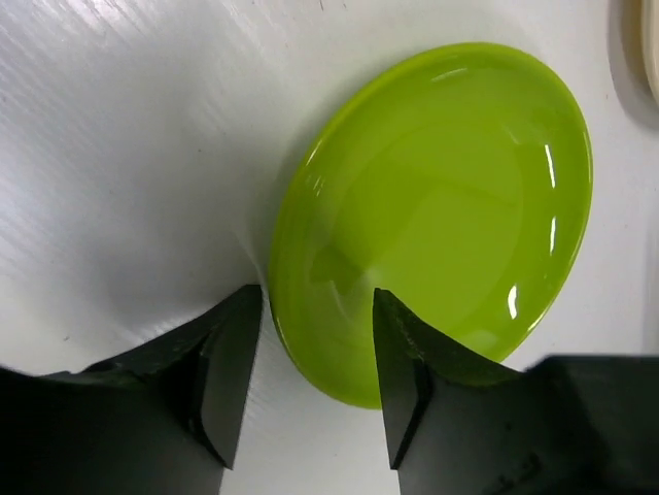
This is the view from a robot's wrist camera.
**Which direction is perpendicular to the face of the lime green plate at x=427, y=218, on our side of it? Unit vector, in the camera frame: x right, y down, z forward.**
[0.40, 0.38, -0.84]

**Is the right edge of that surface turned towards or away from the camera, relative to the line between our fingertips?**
Away from the camera.

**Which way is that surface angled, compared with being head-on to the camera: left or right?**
Right.

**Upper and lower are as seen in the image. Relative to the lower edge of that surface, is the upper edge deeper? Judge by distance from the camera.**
No.

